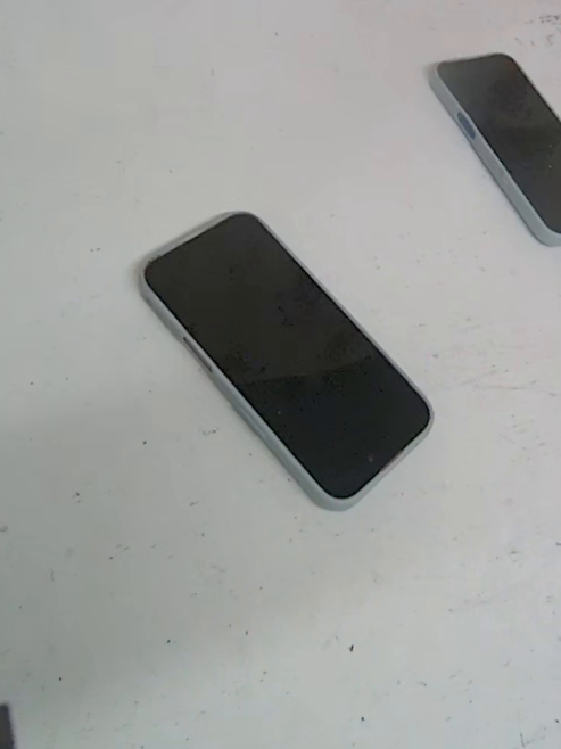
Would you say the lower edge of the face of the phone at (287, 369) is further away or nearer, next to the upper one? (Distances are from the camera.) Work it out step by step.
Normal (right, down, forward): [0.17, -0.49, -0.86]
Result: Nearer.
